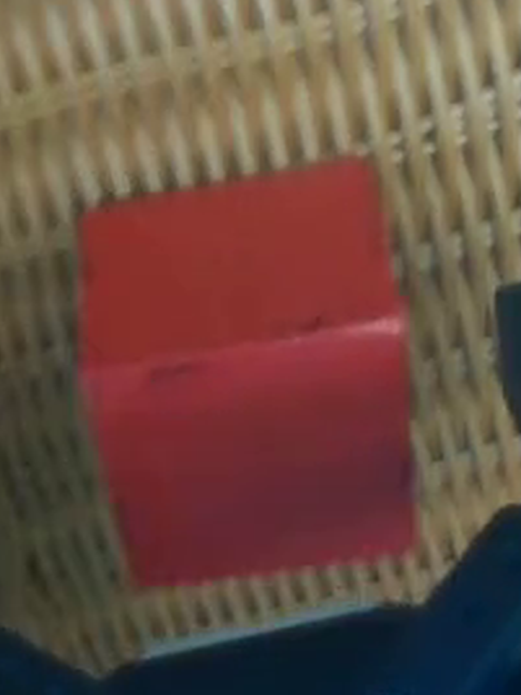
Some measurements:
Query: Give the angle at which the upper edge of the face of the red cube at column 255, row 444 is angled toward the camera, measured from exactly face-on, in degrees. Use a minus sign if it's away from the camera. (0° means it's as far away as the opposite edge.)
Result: 39
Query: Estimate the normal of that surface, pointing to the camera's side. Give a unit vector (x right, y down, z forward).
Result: [0.08, 0.59, -0.81]
